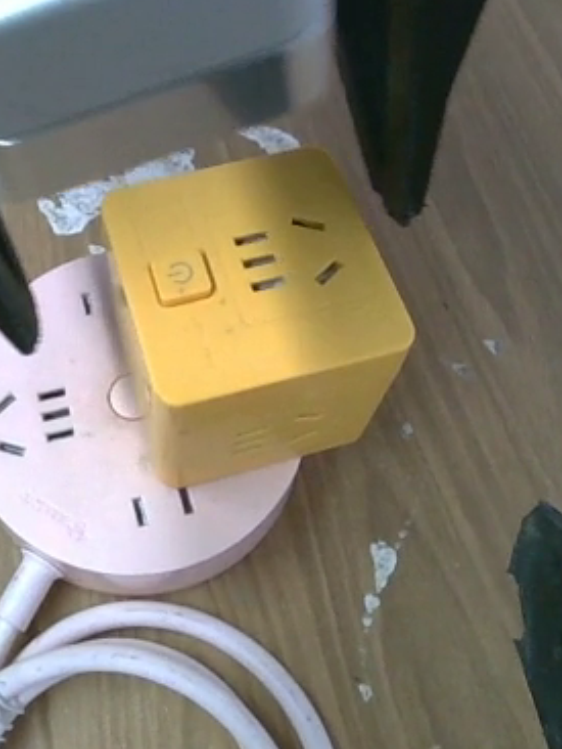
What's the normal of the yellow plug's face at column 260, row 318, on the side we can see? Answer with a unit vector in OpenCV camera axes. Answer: [0.11, -0.40, -0.91]
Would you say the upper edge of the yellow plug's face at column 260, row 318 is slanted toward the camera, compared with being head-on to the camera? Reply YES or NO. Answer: NO
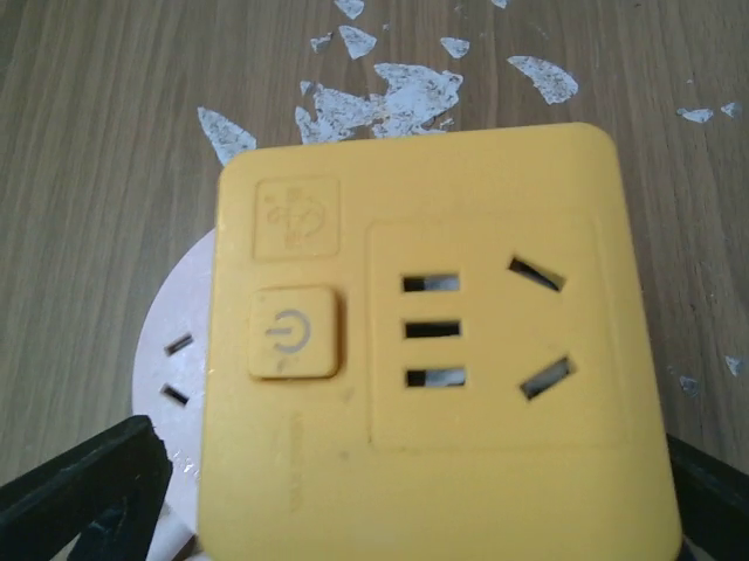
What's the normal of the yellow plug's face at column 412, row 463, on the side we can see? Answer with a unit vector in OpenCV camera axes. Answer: [-0.12, -0.24, -0.96]
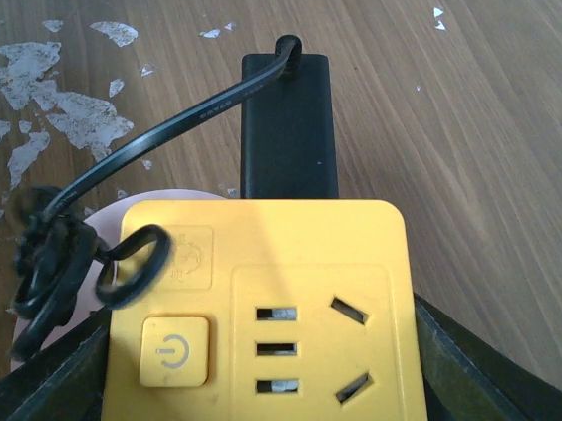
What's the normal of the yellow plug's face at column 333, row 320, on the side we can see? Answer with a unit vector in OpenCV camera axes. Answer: [0.07, -0.22, -0.97]
